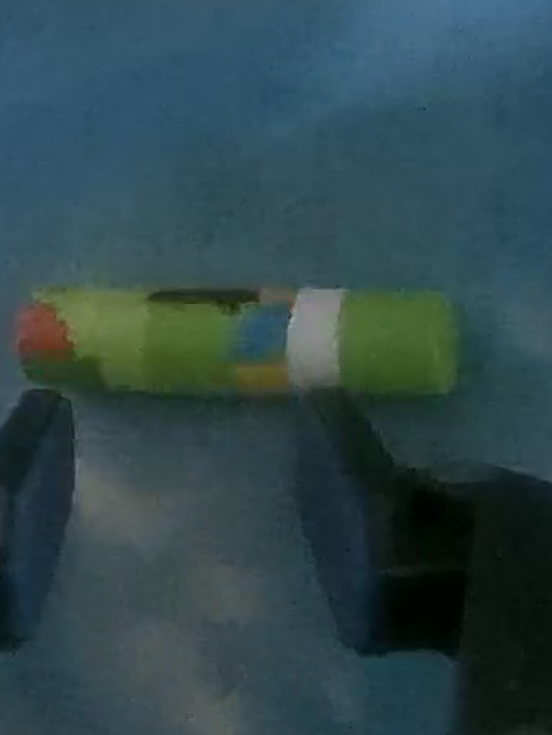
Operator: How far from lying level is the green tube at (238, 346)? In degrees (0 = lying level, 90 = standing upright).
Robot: 1°.
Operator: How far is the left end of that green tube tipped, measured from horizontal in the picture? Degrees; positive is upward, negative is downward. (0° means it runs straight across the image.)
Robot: 0
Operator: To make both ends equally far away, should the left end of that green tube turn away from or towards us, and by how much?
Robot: Turn it towards us by 22°.
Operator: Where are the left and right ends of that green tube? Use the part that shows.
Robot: (15, 344) and (460, 344)
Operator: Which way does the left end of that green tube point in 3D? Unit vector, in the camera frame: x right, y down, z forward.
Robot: (-0.95, -0.01, 0.33)
